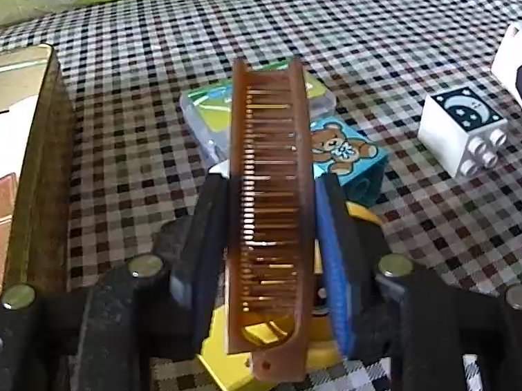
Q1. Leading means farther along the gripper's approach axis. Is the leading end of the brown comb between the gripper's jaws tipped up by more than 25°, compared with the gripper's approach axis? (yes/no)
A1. Yes.

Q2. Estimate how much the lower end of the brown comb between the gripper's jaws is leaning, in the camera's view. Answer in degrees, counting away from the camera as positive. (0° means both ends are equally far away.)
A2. -7

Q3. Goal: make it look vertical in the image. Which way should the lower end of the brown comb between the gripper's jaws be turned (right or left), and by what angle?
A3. 0°.

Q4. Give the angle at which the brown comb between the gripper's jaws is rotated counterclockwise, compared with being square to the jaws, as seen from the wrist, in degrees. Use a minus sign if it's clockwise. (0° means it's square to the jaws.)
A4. 0

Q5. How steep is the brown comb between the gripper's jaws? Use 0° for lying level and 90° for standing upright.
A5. 31°.

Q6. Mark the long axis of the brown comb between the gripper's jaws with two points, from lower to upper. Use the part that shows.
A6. (270, 381) and (270, 60)

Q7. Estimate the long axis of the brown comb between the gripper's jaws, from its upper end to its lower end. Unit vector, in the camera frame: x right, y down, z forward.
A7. [-0.01, 0.99, -0.17]

